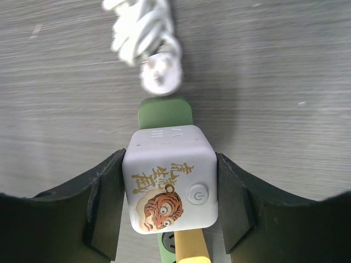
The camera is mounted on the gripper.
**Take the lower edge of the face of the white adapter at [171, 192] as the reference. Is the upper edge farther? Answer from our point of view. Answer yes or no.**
no

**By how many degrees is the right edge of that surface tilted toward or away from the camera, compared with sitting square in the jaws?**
away from the camera by 3°

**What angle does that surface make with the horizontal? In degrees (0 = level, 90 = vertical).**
23°

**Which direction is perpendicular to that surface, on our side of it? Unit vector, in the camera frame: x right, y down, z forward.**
(0.04, 0.24, -0.97)

